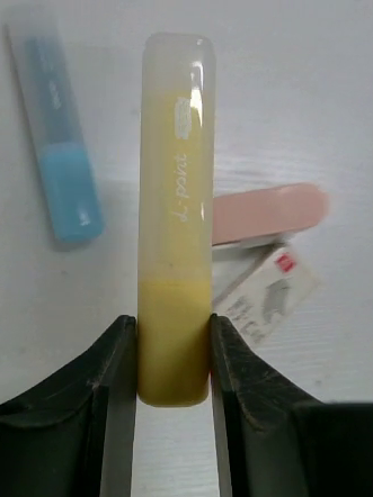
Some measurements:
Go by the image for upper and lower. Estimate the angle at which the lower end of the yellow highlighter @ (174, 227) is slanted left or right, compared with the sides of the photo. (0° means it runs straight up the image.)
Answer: 1 degree left
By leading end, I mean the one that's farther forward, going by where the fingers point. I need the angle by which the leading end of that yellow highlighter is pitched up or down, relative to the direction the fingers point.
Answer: 40 degrees up
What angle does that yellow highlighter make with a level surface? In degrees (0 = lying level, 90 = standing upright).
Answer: 5 degrees
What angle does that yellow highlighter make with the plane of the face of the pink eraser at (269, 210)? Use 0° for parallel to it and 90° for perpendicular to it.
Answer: 3 degrees
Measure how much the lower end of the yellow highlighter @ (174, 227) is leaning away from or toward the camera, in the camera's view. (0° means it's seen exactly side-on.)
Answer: 6 degrees toward
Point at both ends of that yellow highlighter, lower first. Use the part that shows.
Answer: (170, 405) and (178, 34)
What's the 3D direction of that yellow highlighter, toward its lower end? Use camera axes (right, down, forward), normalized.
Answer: (-0.02, 1.00, -0.05)
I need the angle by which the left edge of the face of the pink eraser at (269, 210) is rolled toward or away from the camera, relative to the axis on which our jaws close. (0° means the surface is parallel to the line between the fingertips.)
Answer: 1 degree toward
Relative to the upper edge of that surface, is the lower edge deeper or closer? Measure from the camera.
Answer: closer
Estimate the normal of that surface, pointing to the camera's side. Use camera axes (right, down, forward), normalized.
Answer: (0.00, -0.10, -0.99)
